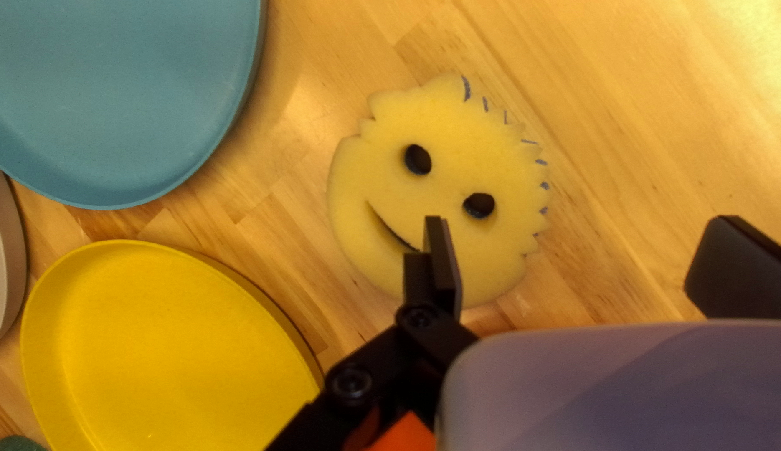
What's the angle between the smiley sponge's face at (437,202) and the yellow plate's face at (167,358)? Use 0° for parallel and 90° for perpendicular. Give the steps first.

Normal (right, down, forward): [-0.30, 0.30, -0.91]
Other normal: [-0.27, 0.25, -0.93]
Result: 4 deg

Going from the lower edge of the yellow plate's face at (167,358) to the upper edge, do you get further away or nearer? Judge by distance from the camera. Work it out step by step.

Normal (right, down, forward): [-0.27, 0.25, -0.93]
Result: nearer

